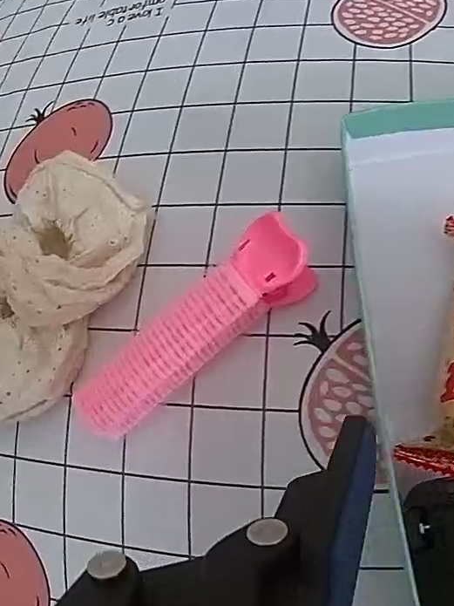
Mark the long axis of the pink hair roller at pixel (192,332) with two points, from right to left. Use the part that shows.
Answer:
(302,240) and (88,429)
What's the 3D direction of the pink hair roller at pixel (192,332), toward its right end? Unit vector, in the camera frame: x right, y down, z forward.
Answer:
x=0.77, y=-0.64, z=-0.02
